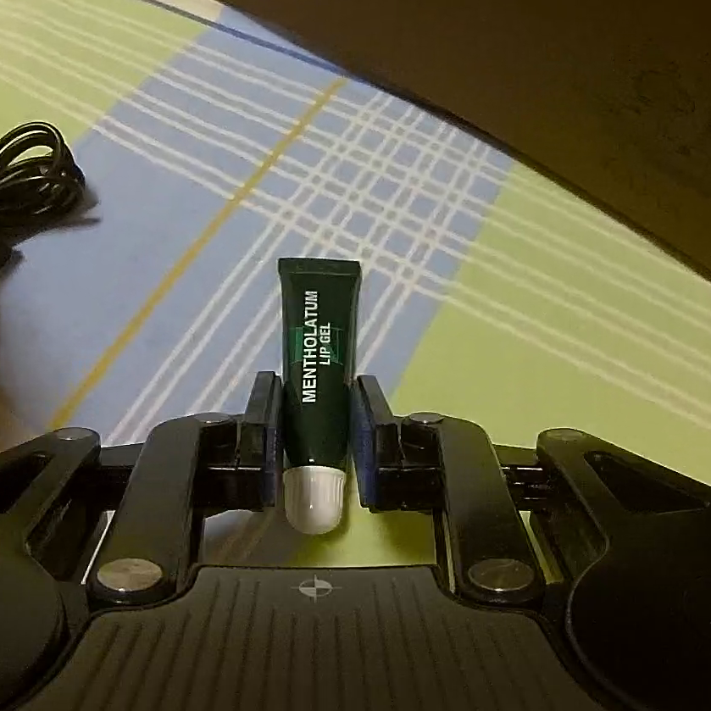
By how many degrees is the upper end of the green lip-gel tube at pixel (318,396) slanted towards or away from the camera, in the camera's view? Away from the camera by 7 degrees
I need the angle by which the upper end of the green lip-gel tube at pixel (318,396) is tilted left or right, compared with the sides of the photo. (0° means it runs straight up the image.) Right by 2 degrees
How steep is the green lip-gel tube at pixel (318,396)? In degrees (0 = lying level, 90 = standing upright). 13 degrees
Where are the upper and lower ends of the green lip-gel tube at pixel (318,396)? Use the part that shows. (323,258) and (313,534)
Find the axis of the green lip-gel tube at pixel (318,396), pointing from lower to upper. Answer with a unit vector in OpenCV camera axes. (0.02, -0.98, 0.18)
